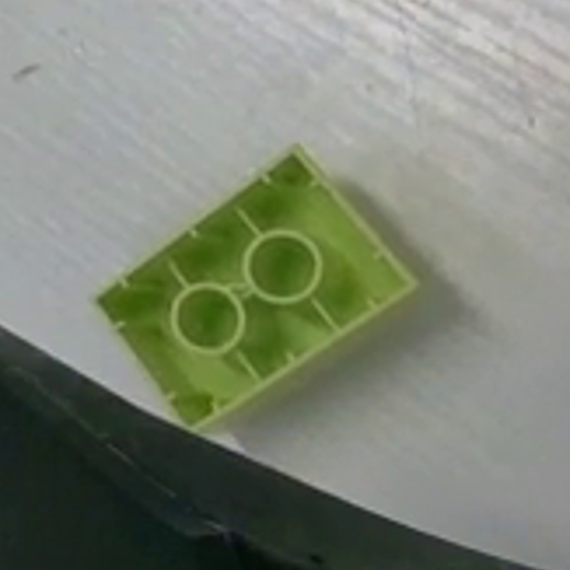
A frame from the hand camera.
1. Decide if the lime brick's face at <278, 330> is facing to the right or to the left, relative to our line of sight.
To the left.
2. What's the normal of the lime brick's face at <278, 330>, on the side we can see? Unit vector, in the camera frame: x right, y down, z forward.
[-0.32, -0.09, -0.94]
